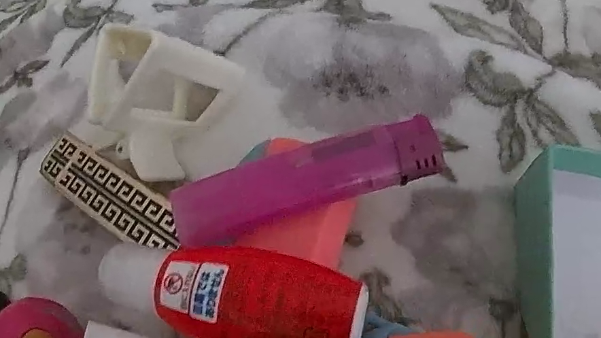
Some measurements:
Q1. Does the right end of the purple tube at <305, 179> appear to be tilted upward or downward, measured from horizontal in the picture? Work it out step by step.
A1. Ends: right <439, 140>; left <174, 226>
Result: Upward.

